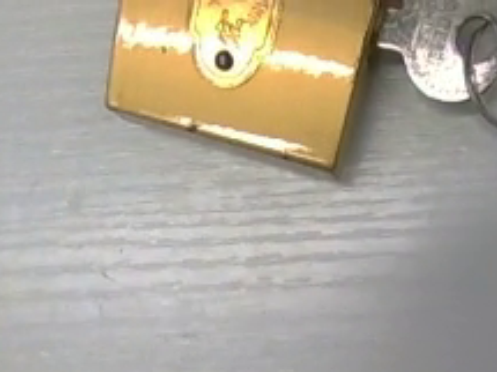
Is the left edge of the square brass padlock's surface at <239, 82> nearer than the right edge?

no

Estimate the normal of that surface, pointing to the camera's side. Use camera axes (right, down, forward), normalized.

(-0.23, 0.04, -0.97)

